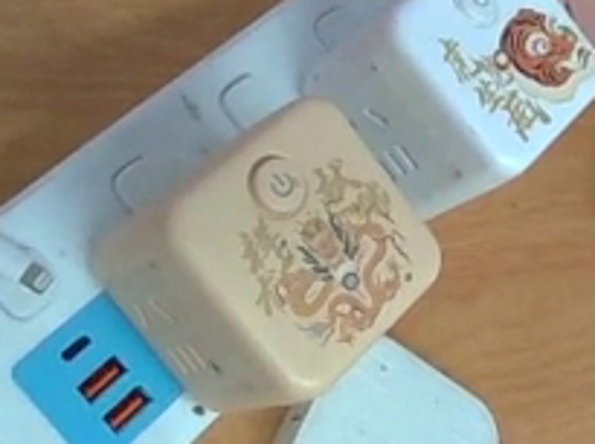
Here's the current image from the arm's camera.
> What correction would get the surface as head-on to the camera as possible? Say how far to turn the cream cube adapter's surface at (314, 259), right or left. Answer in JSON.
{"turn": "left", "degrees": 26}
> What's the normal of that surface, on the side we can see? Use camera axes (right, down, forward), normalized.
[0.43, -0.20, -0.88]
